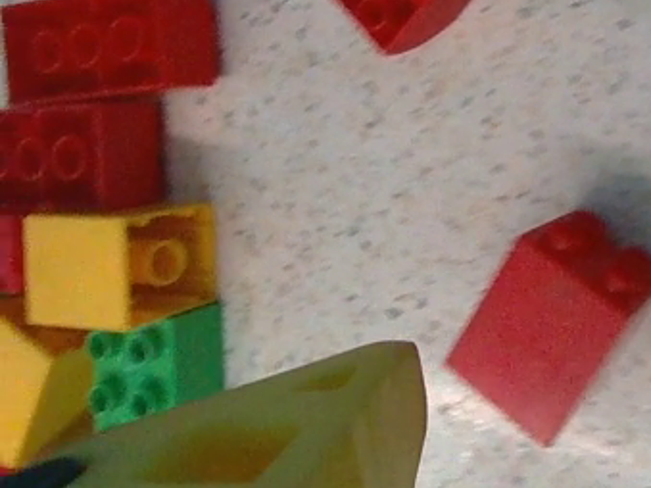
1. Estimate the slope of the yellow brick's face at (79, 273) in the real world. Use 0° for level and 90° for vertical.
1°.
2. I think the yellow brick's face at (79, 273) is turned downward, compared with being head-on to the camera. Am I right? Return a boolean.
True
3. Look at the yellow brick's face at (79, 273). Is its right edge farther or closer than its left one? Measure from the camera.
Closer.
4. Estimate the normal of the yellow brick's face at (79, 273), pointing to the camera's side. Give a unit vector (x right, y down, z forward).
x=-0.60, y=0.19, z=-0.77
